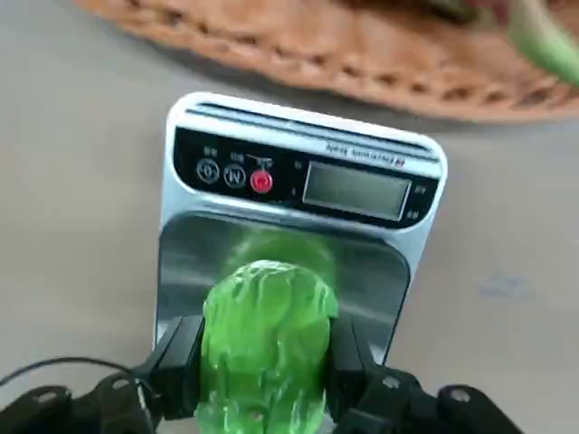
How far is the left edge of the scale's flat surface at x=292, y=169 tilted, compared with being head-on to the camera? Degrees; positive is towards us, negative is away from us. -2
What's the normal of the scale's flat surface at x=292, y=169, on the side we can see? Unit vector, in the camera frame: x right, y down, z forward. [-0.05, 0.22, -0.97]
